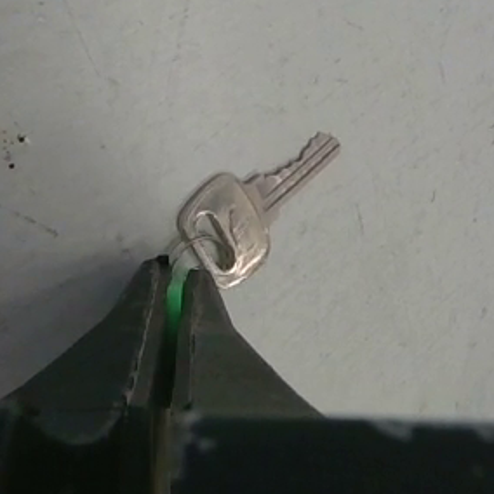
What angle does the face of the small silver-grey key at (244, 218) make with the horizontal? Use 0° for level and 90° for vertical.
1°
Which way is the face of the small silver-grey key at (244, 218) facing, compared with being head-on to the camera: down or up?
down
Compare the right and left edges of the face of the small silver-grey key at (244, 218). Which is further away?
right
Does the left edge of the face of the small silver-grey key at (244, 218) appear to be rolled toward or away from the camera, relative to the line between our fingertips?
toward
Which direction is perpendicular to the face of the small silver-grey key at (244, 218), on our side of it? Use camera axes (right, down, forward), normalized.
[0.67, 0.25, -0.69]
